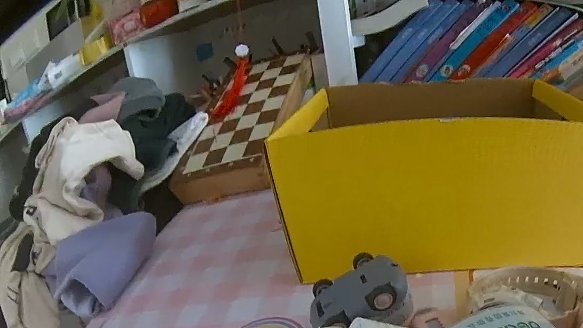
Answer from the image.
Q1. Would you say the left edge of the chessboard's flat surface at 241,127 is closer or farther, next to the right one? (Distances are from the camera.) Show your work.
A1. Normal (right, down, forward): x=-0.33, y=-0.69, z=-0.65
Result: Farther

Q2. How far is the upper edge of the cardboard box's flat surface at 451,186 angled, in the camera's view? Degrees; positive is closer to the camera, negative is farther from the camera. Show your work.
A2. Normal (right, down, forward): x=-0.22, y=0.37, z=-0.91
Result: 25

